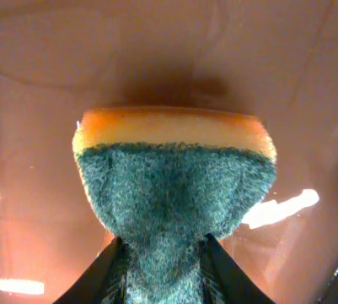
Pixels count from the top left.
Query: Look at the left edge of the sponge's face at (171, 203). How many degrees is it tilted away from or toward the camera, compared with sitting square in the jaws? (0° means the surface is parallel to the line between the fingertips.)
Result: Toward by 1°
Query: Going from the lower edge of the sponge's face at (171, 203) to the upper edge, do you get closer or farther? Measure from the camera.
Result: Closer
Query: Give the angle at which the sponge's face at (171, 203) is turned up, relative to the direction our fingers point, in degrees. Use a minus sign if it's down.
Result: 1
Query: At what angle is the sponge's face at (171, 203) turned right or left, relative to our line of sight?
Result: Right by 2°
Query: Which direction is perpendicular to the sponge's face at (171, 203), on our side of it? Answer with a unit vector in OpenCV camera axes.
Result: x=0.02, y=0.42, z=-0.91
